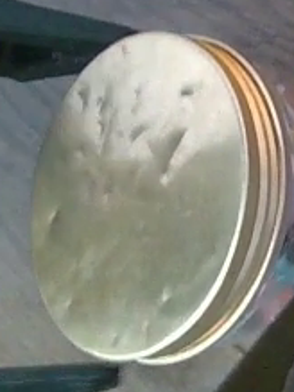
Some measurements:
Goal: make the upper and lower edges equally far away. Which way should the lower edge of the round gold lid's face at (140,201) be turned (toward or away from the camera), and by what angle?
turn it away from the camera by 7 deg

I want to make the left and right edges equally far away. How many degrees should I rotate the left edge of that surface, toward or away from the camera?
turn it toward the camera by 51 deg

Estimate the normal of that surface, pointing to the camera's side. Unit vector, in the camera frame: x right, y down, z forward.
(-0.76, -0.09, -0.64)

